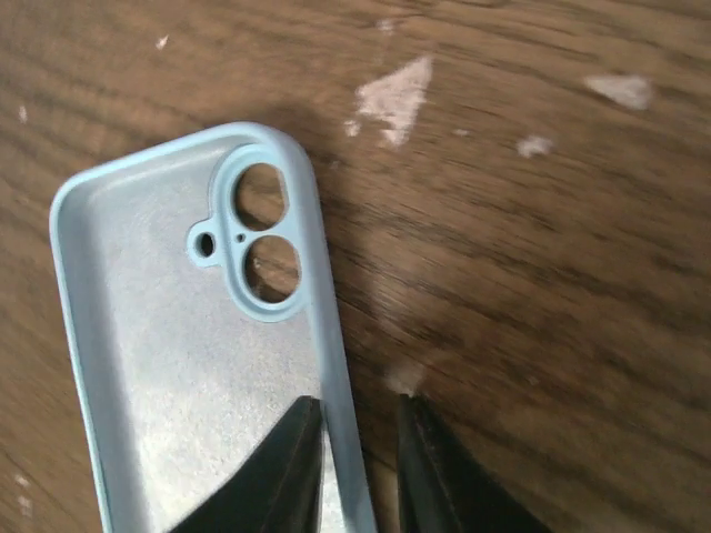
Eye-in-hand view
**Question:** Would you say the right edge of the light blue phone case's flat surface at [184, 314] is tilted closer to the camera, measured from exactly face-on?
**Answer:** Yes.

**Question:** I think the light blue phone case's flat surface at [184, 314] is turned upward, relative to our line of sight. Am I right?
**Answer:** No.

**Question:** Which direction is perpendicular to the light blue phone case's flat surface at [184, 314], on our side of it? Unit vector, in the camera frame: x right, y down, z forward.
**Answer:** (-0.37, 0.10, -0.92)

